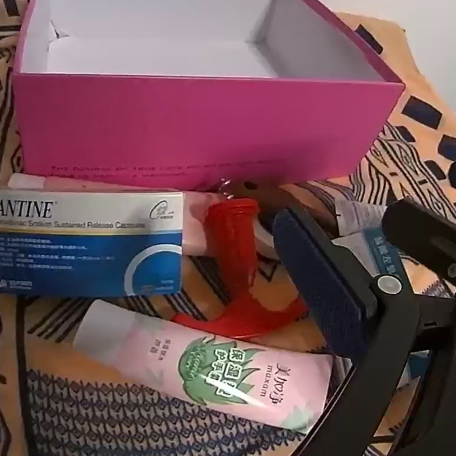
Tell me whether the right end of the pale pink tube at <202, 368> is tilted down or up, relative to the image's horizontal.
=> down
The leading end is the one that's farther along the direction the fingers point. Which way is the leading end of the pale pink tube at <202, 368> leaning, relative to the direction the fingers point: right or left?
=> left
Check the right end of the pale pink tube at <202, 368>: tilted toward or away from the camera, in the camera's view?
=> away from the camera
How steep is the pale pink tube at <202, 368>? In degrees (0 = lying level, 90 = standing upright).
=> 7 degrees
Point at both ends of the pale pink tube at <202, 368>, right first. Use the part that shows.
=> <329, 392> and <79, 324>
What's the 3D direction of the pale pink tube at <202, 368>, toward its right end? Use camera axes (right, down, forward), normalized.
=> x=0.91, y=0.34, z=0.22
